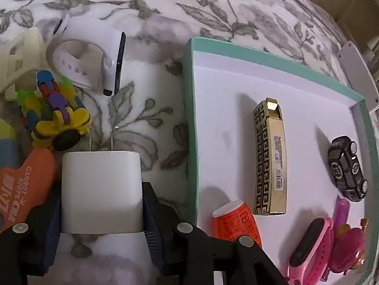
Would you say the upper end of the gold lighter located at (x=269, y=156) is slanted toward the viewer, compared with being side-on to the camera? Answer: no
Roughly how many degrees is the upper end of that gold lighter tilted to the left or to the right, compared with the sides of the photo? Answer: right by 1 degree
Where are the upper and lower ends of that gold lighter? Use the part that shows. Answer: (x=266, y=97) and (x=264, y=215)
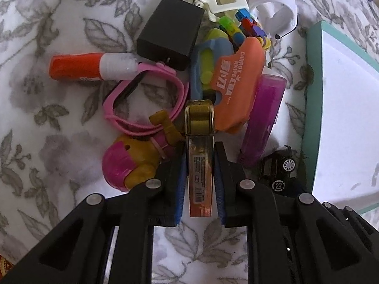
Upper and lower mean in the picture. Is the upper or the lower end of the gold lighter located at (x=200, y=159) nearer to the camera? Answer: upper
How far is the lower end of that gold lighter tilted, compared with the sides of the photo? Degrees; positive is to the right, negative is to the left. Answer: 0
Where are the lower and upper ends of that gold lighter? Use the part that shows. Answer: (x=200, y=217) and (x=199, y=100)
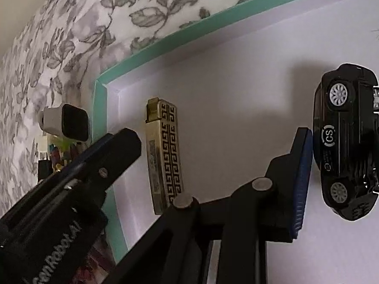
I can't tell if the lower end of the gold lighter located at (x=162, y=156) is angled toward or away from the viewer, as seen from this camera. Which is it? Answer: toward
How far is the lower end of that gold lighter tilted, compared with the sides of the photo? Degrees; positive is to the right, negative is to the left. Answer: 4
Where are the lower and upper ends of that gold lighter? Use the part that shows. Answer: (x=170, y=214) and (x=161, y=97)
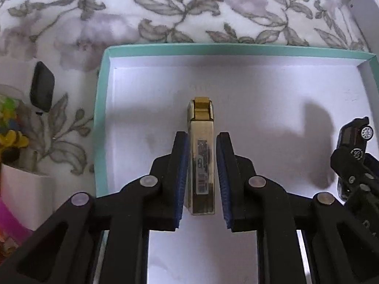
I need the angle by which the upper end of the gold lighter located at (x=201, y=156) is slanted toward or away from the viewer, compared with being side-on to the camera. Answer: away by 3 degrees
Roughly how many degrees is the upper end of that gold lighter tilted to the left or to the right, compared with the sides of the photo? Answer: 0 degrees
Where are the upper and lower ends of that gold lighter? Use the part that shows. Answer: (x=201, y=97) and (x=200, y=214)
